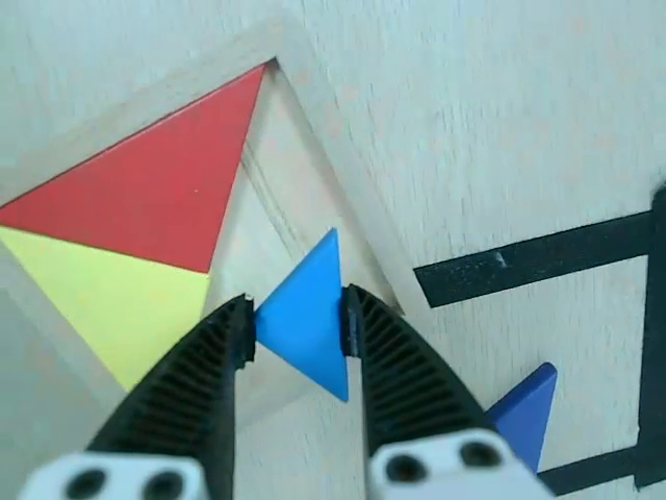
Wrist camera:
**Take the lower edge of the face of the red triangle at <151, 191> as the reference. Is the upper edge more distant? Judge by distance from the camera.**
No

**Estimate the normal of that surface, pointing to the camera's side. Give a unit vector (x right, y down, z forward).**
x=0.14, y=0.31, z=-0.94

